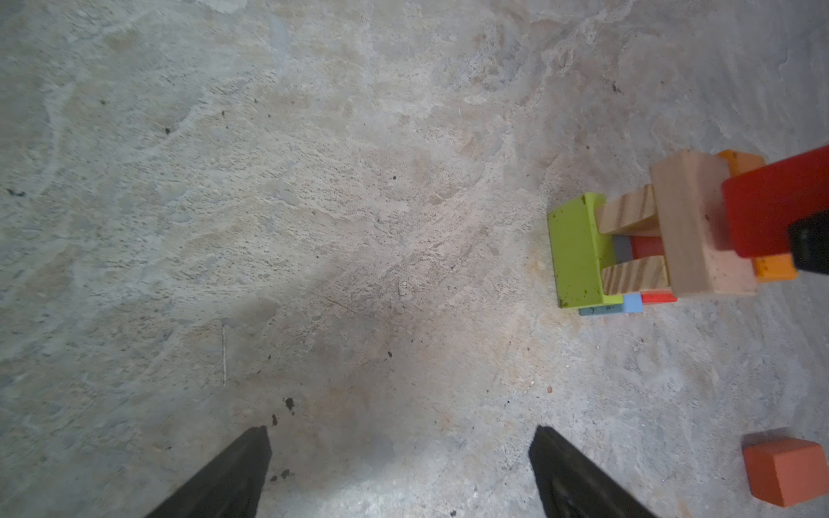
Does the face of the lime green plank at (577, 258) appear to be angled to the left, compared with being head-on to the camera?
yes
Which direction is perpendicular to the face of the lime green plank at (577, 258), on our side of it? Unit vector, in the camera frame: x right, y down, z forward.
(-0.94, -0.04, -0.35)
